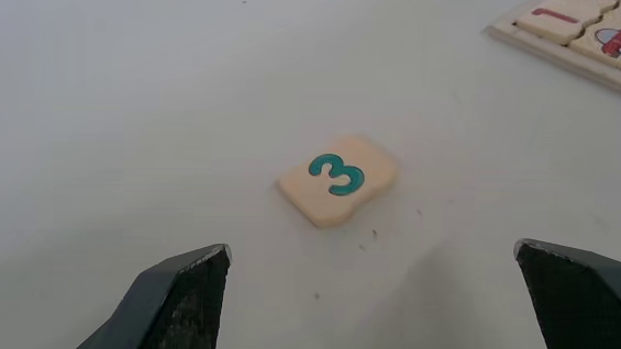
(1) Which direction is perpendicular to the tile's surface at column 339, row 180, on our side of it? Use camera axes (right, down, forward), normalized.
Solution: x=-0.08, y=-0.68, z=-0.73
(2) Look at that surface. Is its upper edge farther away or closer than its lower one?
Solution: Farther away
